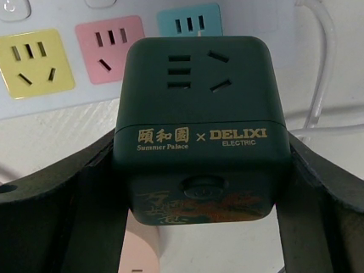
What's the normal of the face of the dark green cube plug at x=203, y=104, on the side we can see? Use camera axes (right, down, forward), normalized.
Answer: [-0.07, -0.50, -0.86]
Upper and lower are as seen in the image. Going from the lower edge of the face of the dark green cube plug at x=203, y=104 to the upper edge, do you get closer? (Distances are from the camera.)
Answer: no
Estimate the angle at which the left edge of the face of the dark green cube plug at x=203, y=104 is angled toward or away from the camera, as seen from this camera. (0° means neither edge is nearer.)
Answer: 1 deg away
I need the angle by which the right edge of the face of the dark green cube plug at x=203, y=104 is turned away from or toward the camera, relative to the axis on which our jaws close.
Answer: 1 deg away
